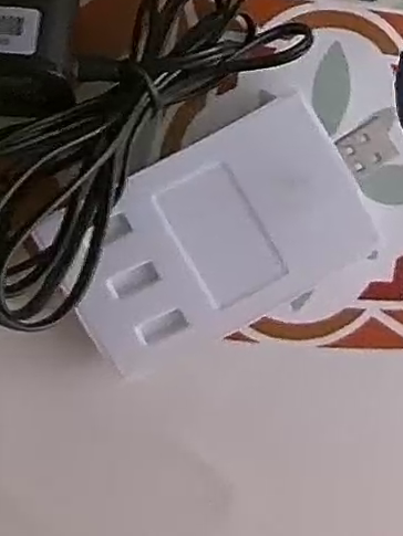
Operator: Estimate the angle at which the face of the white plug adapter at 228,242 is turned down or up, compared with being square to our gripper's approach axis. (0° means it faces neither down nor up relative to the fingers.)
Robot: 37° up
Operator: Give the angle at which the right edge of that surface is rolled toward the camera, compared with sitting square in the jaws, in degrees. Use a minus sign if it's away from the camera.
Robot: -2
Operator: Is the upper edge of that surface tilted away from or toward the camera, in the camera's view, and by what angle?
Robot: 10° toward the camera
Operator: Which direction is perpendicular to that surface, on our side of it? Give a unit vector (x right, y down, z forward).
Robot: (0.09, 0.20, -0.98)
